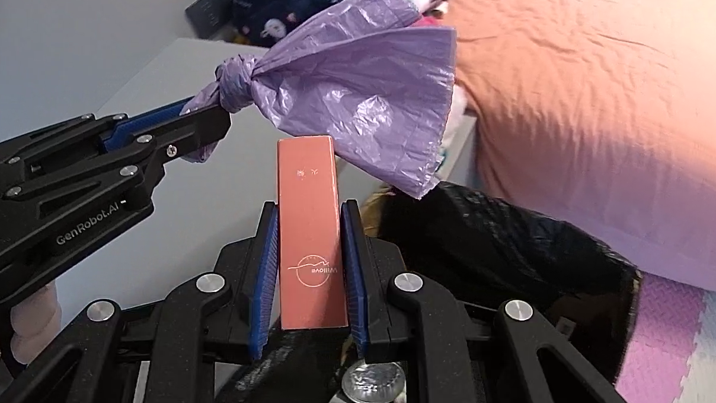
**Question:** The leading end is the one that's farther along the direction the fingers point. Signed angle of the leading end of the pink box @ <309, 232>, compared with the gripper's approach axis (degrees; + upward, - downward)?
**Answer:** 43

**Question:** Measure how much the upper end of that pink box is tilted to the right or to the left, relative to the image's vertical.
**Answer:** 2° left.

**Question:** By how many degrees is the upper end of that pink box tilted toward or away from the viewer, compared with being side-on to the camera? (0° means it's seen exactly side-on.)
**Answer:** 16° away.

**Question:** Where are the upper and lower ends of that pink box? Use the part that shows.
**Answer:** <305, 136> and <313, 328>

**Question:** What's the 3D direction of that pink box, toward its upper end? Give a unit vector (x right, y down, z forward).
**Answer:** x=-0.10, y=-0.94, z=0.34

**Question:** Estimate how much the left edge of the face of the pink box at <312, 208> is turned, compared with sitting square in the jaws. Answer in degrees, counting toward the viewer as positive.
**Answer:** -2

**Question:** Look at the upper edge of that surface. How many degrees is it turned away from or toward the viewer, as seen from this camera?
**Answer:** 21° away.

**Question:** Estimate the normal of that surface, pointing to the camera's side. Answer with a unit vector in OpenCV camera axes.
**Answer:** x=0.08, y=-0.37, z=-0.92

